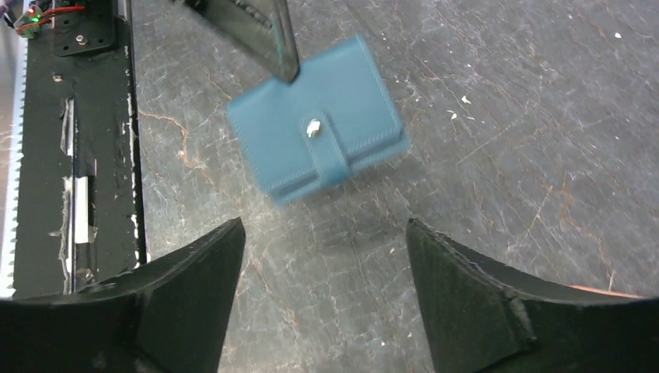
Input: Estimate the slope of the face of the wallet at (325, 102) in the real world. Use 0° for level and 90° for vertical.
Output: 24 degrees
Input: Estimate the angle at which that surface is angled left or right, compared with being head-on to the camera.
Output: 8 degrees left
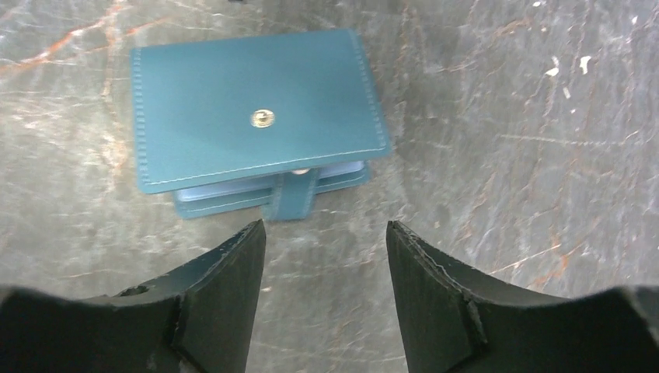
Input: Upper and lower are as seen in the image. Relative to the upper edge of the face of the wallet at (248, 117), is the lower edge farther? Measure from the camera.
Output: no
